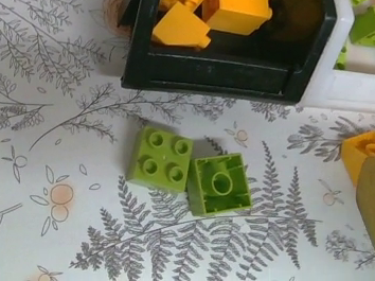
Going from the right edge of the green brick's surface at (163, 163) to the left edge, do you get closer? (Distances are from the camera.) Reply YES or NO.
YES
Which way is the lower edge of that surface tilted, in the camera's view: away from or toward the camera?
toward the camera
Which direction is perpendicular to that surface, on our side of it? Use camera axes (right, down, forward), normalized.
x=0.34, y=-0.19, z=-0.92
